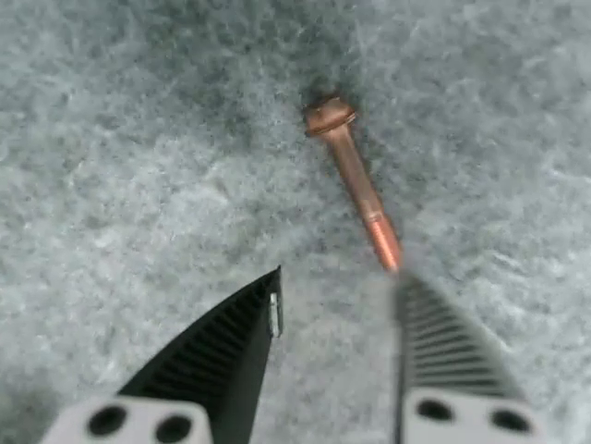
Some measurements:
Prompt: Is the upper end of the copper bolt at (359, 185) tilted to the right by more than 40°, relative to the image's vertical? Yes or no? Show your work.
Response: Ends: upper (320, 100); lower (398, 269)
Result: No.

